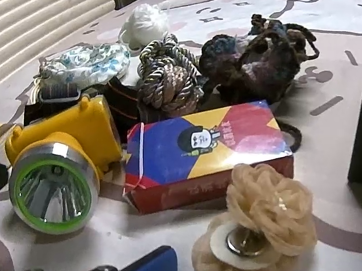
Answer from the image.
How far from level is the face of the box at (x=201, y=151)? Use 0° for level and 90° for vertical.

2 deg.

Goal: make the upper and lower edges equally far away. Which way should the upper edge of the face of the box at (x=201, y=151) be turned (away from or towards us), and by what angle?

Turn it towards us by 49 deg.

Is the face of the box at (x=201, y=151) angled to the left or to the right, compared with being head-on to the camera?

To the left.

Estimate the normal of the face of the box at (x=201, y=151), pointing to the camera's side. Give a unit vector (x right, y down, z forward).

x=-0.19, y=-0.78, z=-0.60

